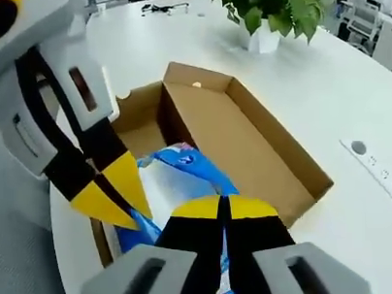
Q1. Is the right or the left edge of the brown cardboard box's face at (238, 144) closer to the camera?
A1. Left

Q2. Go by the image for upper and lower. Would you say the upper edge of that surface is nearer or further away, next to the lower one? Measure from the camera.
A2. Further away

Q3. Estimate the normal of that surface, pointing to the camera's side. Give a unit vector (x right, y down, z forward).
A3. (0.41, -0.69, -0.60)

